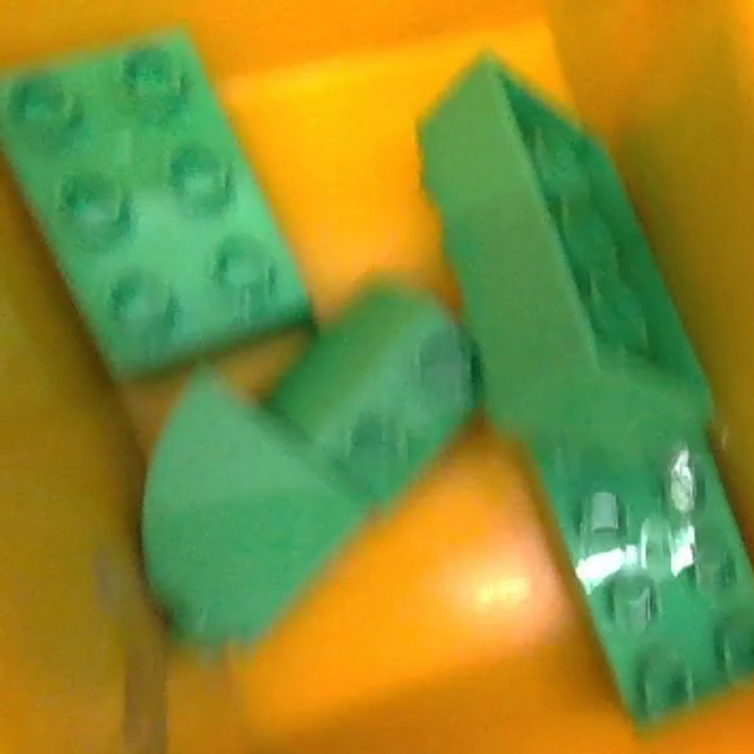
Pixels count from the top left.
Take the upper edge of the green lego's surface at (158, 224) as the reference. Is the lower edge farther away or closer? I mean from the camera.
closer
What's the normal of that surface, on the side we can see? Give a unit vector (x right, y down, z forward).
x=0.06, y=-0.14, z=-0.99
